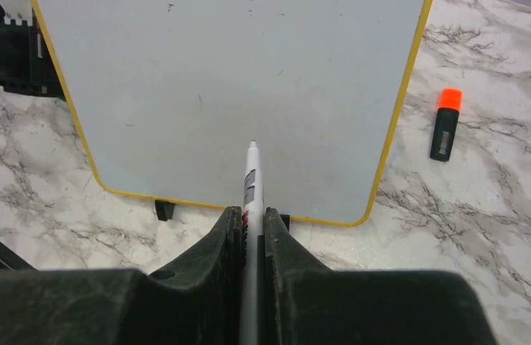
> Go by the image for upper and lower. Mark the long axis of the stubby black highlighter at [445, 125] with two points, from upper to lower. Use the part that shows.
[453, 88] and [438, 160]
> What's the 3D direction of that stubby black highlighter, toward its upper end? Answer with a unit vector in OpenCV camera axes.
x=0.31, y=-0.92, z=0.23
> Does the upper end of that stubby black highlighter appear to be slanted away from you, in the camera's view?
yes
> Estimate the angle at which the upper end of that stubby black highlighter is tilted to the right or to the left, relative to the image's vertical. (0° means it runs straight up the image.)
11° to the right
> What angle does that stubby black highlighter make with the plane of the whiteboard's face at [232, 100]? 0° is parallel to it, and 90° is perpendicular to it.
50°
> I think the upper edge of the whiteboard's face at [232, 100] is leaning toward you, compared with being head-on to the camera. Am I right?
yes
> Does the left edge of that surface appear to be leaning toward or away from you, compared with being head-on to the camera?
away from me
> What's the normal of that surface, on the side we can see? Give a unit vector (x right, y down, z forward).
x=-0.18, y=0.57, z=-0.80
